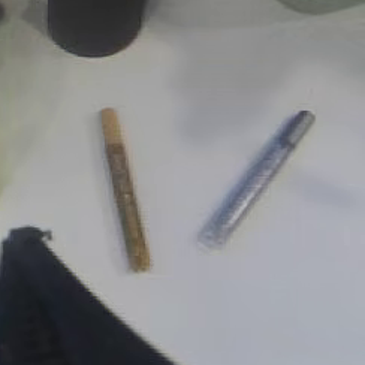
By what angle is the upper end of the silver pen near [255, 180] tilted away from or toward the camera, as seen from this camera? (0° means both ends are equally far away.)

Away by 28°

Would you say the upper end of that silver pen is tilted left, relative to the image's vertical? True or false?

False

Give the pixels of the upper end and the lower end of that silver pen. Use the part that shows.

[307, 111] and [206, 247]

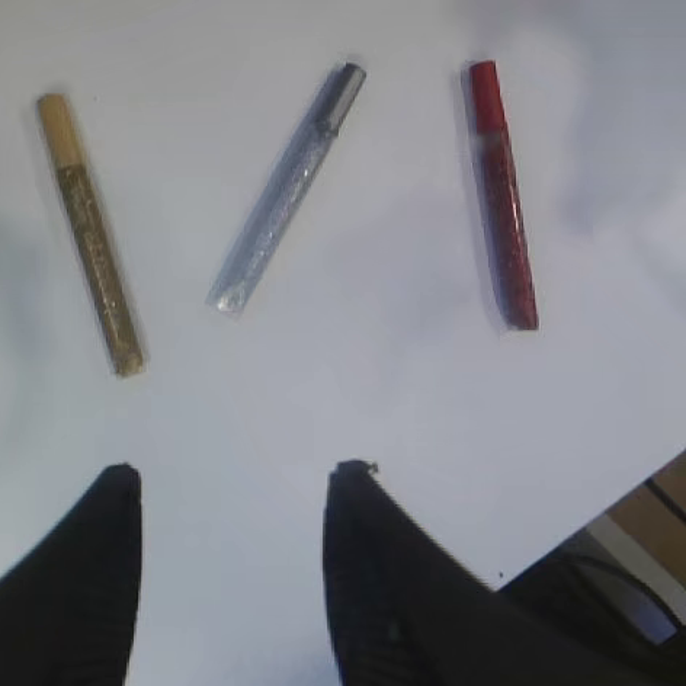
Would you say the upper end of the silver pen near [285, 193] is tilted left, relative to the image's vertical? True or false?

False

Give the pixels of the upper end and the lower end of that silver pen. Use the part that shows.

[354, 63] and [222, 312]

